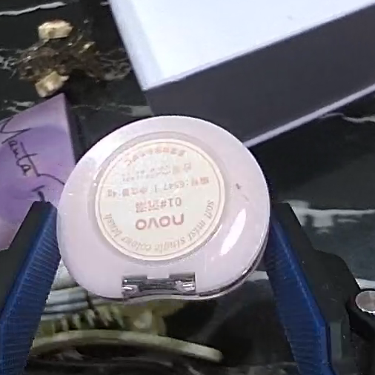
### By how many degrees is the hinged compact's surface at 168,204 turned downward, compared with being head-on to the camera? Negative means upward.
-23

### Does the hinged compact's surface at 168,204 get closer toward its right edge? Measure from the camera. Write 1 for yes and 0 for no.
1

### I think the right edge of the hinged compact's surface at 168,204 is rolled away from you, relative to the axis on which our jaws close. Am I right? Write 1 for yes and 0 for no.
0

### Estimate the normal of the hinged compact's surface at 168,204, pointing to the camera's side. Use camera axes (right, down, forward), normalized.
[-0.14, -0.41, -0.90]

